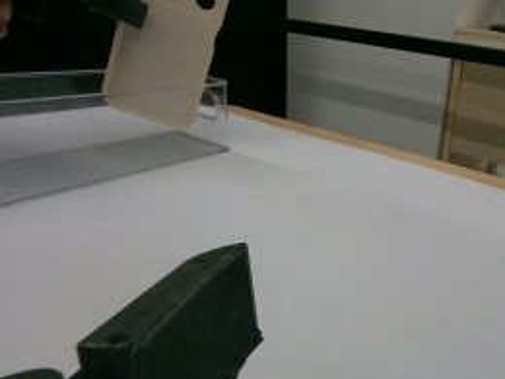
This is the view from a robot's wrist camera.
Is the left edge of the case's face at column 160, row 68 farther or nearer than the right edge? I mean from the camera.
Farther.
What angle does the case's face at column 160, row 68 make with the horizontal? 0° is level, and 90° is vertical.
74 deg.
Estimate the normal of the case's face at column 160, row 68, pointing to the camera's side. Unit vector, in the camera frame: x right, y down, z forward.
x=-0.17, y=0.13, z=-0.98
